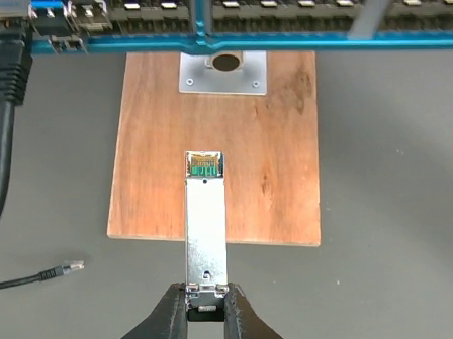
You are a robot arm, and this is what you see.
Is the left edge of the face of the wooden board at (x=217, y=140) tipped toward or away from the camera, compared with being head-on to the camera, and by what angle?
toward the camera by 2°
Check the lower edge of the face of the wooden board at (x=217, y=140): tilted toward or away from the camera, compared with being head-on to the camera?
toward the camera
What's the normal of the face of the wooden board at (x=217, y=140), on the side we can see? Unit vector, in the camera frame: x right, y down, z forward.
[0.05, -0.39, -0.92]
